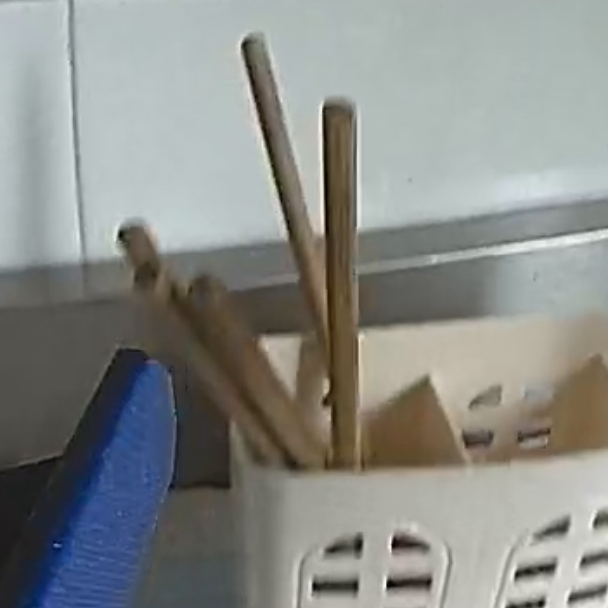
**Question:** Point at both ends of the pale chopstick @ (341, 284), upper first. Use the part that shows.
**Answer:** (338, 99) and (345, 468)

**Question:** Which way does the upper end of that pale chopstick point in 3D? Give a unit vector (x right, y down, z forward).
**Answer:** x=-0.03, y=-0.79, z=-0.61

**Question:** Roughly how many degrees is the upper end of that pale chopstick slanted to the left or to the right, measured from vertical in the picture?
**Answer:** 1 degree left

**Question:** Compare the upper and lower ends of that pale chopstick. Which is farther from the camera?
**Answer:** lower

